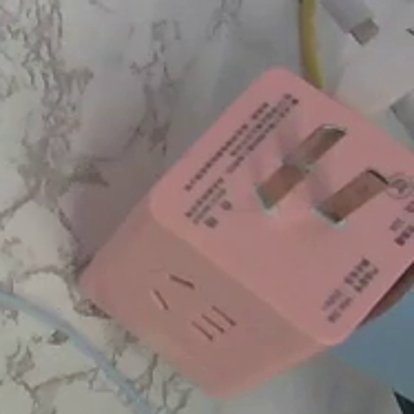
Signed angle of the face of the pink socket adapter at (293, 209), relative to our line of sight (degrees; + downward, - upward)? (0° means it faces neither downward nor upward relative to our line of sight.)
-27
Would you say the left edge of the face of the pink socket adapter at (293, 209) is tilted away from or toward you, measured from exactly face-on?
Toward
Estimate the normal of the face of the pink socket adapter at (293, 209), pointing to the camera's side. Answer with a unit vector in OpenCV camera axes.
x=0.37, y=-0.42, z=-0.83
